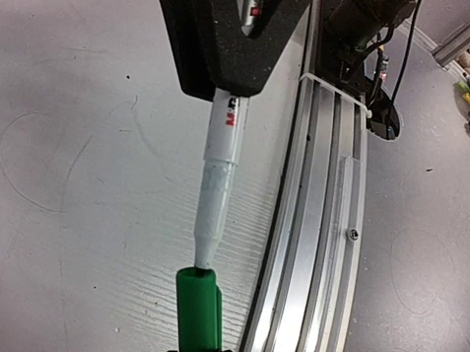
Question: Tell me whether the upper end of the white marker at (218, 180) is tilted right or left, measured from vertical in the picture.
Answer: Right.

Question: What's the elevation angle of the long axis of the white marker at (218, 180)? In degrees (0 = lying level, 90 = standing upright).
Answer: 25 deg.

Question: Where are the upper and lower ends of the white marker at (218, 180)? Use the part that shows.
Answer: (234, 91) and (201, 268)

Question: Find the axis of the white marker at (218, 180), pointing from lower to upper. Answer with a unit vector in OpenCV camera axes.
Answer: (0.19, -0.98, 0.01)

